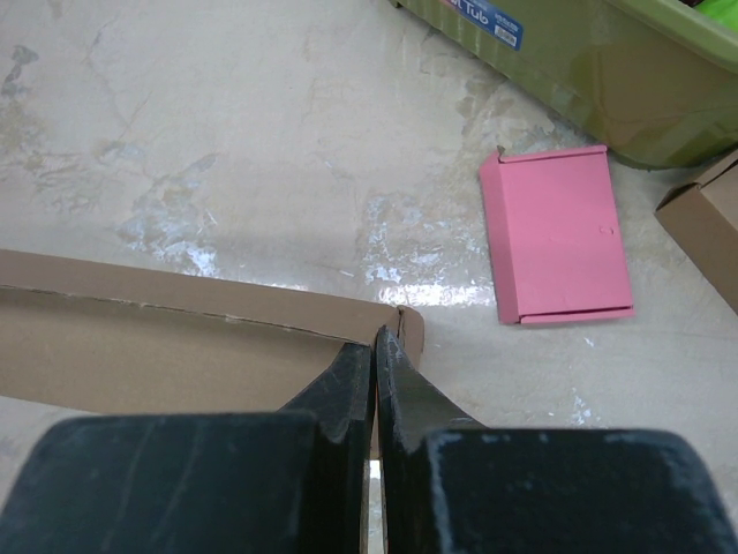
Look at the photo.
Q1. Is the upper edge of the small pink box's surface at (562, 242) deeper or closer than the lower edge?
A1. Deeper.

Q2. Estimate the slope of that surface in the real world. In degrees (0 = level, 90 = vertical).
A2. 1°.

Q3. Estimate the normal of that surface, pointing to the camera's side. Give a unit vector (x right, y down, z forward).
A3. [-0.14, -0.17, -0.98]

